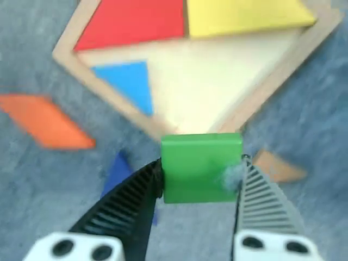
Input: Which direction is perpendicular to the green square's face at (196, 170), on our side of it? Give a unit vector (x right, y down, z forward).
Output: x=-0.07, y=0.25, z=-0.97
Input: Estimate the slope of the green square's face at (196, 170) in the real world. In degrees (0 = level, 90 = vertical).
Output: 4 deg
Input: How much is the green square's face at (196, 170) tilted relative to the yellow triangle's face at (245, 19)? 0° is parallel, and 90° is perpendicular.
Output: 2 deg
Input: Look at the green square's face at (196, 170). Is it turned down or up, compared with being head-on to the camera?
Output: down
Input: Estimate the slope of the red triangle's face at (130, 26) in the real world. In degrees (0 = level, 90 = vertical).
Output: 2 deg
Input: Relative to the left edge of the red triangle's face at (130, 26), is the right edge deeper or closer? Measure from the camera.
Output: closer
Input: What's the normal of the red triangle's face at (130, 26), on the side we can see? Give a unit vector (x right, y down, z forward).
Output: x=-0.13, y=0.28, z=-0.95
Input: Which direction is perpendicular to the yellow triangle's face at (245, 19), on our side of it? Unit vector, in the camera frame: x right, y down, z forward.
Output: x=-0.09, y=0.27, z=-0.96
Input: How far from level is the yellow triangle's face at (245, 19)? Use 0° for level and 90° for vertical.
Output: 2 deg
